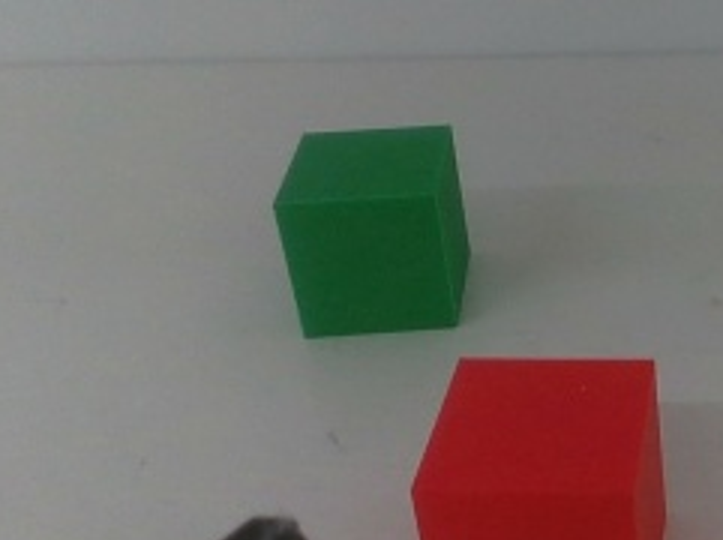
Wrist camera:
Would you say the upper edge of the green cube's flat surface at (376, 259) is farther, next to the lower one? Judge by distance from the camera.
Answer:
no
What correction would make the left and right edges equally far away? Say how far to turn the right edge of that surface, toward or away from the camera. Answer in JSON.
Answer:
{"turn": "away", "degrees": 6}
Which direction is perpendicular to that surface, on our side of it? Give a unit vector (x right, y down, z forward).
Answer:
(-0.09, 0.59, -0.80)
